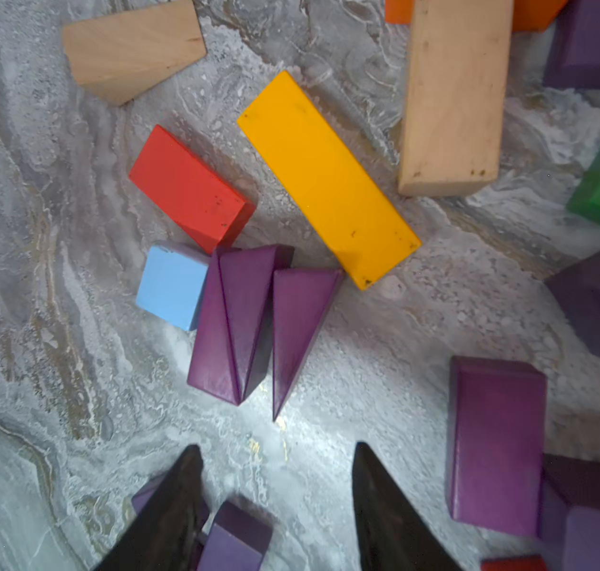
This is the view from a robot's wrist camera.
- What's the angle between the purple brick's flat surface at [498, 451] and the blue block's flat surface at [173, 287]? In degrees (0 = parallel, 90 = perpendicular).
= 0°.
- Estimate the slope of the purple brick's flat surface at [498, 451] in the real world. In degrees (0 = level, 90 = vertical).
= 0°.
